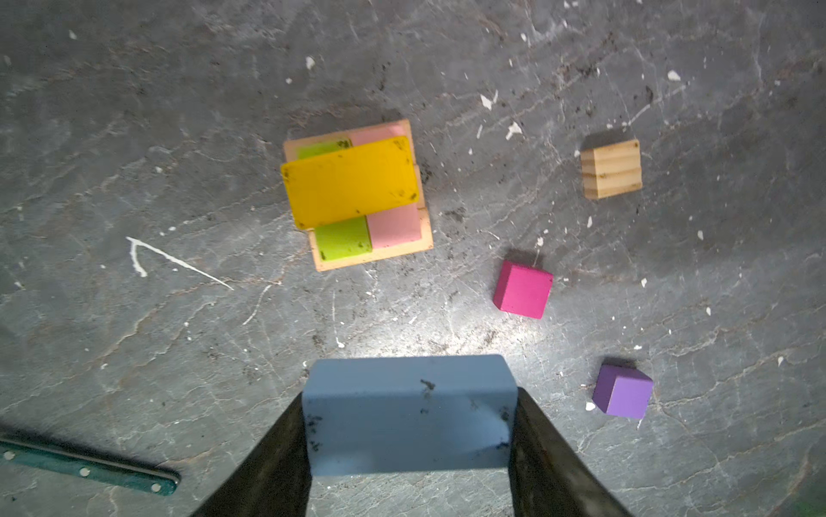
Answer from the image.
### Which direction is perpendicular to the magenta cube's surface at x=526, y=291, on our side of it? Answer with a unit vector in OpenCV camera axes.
x=0.04, y=0.20, z=-0.98

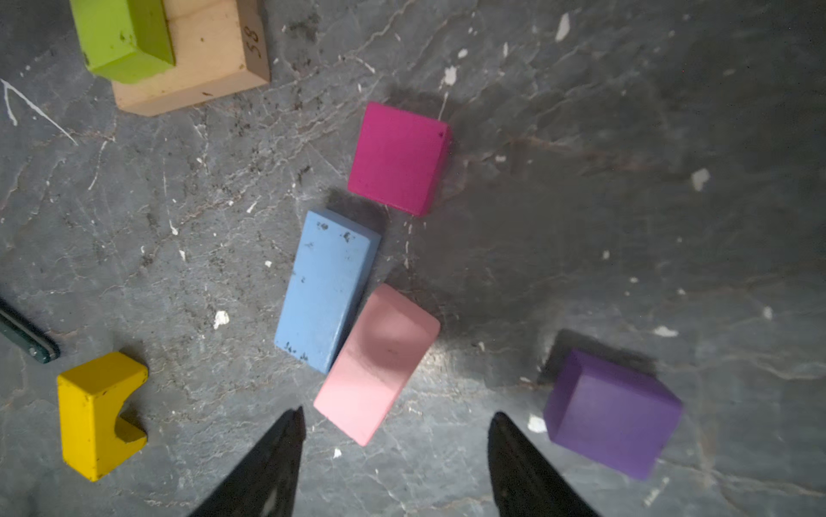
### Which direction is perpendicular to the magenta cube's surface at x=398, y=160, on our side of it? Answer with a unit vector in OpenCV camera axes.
x=-0.23, y=0.16, z=-0.96

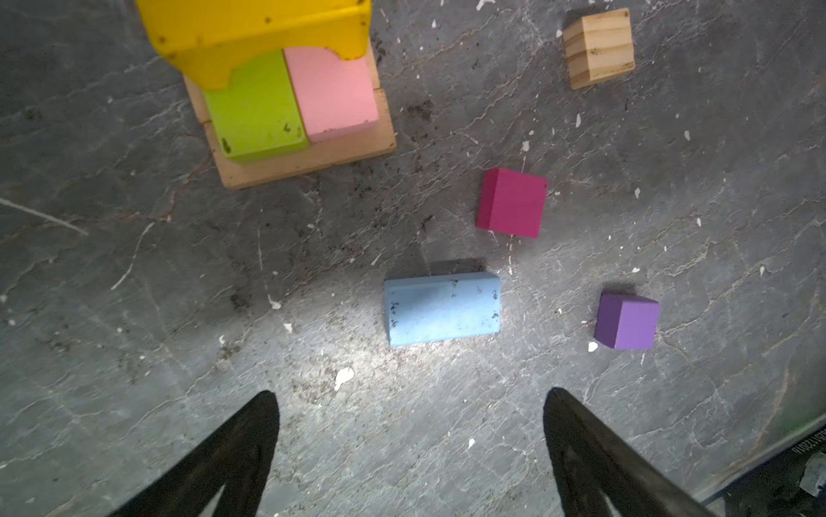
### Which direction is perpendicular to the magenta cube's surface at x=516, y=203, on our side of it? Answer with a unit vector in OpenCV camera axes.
x=0.21, y=0.17, z=-0.96

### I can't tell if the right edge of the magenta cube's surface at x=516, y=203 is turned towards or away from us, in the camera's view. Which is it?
Away

